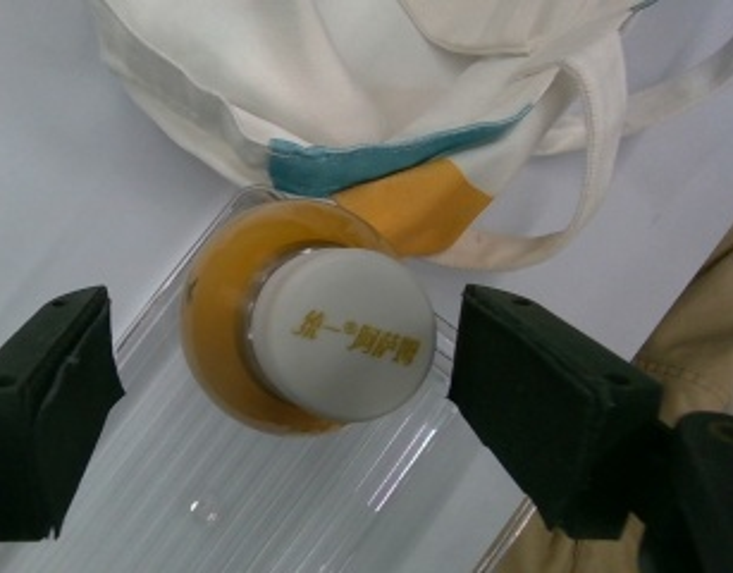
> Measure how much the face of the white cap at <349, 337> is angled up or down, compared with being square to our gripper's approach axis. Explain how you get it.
Normal (right, down, forward): [0.36, 0.02, -0.93]
Fingers: [-0.24, -0.30, 0.92]
Result: Up by 16 degrees
